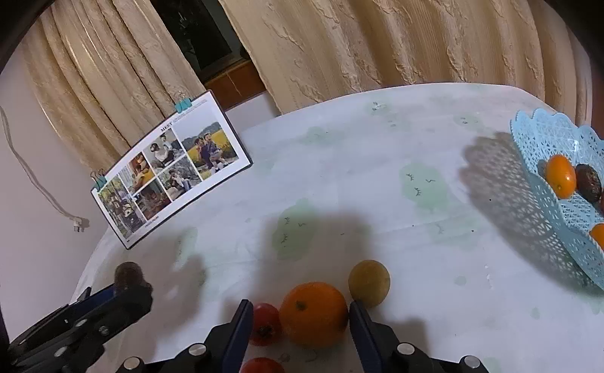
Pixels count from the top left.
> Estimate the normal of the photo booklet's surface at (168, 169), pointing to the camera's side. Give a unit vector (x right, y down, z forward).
[0.16, 0.19, -0.97]
